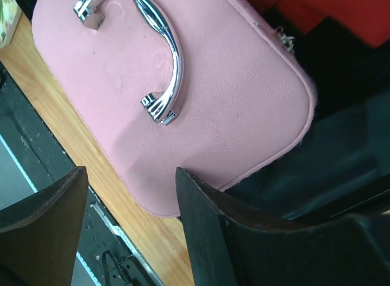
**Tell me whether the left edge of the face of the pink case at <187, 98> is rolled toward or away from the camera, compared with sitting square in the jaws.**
Away.

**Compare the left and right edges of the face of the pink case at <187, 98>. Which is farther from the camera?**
Left.

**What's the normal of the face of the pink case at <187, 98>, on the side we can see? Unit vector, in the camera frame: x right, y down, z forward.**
[-0.38, 0.20, -0.90]

